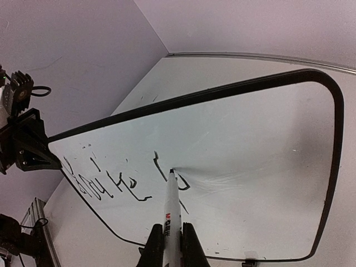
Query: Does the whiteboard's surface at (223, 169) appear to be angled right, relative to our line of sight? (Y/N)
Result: N
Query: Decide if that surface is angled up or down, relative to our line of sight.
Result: down
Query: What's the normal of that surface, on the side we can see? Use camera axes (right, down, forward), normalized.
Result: (-0.35, 0.53, -0.77)
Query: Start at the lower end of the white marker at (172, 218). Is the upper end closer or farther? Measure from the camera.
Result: farther
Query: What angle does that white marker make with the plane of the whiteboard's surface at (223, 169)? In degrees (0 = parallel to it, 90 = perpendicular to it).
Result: 63 degrees
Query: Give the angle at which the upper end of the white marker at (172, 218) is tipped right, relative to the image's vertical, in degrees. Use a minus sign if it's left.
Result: -1
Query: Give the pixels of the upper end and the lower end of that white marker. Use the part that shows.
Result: (171, 169) and (173, 266)
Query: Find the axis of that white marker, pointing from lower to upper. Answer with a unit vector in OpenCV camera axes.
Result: (-0.04, -0.33, 0.94)
